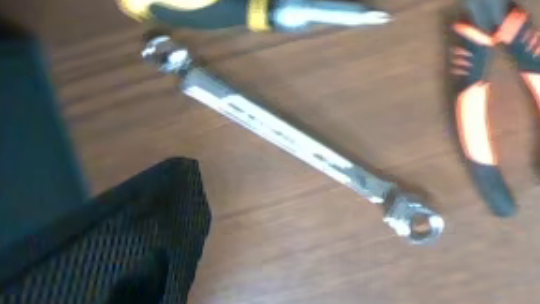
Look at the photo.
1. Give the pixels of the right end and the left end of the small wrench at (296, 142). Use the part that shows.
(442, 231) and (141, 47)
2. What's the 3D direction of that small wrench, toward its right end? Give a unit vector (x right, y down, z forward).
(0.82, 0.54, -0.18)
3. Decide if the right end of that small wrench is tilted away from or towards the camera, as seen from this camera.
towards
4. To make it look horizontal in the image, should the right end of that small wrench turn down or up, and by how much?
turn it 31° up
